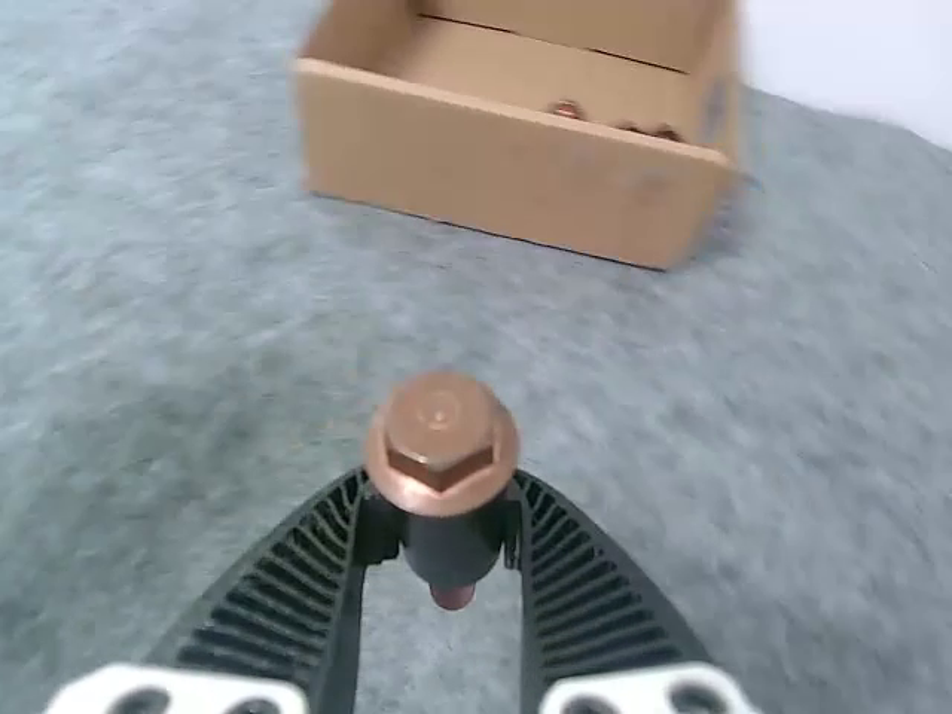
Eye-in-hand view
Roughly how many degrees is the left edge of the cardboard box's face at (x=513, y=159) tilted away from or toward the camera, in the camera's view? away by 14 deg
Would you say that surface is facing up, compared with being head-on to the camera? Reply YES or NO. NO
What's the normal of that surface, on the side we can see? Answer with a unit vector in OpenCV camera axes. [-0.23, 0.80, -0.56]
